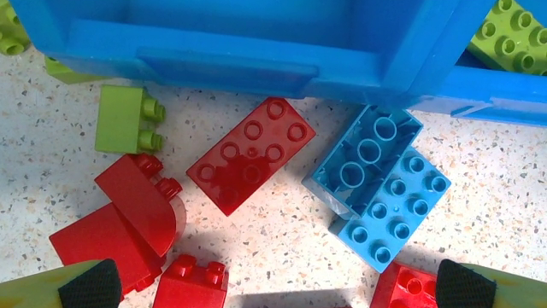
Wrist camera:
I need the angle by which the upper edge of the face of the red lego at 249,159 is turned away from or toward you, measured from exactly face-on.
Away by 5°.
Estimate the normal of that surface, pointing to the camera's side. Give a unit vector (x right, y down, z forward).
(0.07, -0.10, -0.99)
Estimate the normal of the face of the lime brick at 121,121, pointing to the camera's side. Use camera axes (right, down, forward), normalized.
(0.10, -0.07, -0.99)
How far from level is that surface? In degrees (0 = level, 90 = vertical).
1°.
